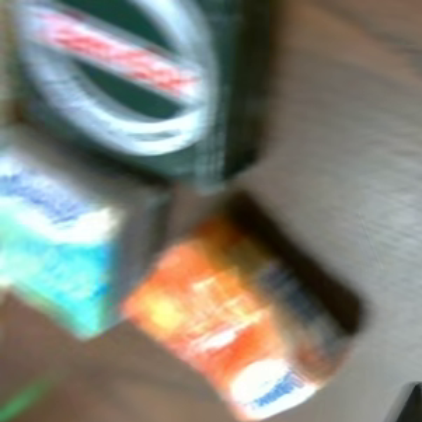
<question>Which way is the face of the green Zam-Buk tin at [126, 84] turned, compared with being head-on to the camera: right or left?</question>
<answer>Left</answer>
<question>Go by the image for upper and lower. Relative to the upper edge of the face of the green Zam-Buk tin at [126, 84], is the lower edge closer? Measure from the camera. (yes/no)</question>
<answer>No</answer>
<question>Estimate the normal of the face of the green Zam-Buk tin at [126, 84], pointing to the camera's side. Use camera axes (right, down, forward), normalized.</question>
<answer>(-0.60, 0.44, -0.67)</answer>
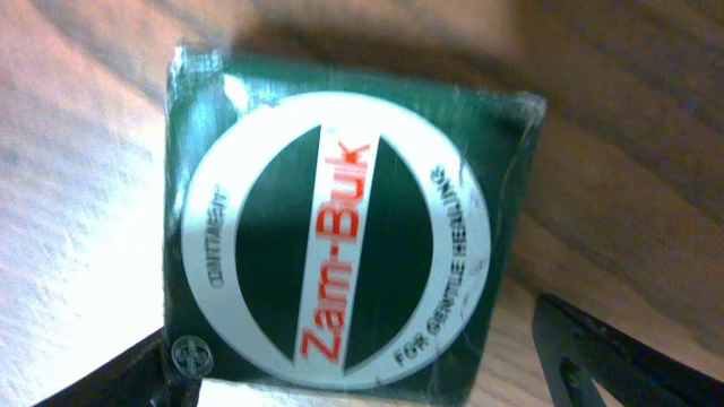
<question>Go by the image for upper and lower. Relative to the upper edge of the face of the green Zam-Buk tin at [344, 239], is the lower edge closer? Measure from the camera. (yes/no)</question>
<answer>No</answer>
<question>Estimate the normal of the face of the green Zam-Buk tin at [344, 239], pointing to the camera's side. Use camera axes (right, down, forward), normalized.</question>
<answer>(0.02, 0.24, -0.97)</answer>
